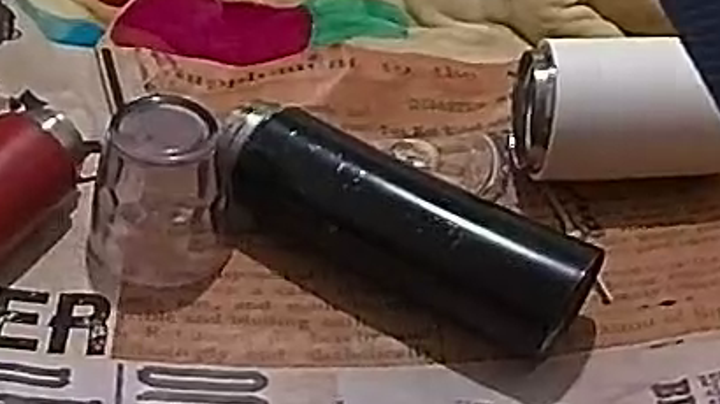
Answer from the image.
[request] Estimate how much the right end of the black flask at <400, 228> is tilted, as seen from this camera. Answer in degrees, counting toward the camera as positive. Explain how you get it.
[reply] Ends: right <580, 317>; left <224, 127>
Axis, left to right (right, down, forward): (0.80, 0.48, -0.35)
Result: 19
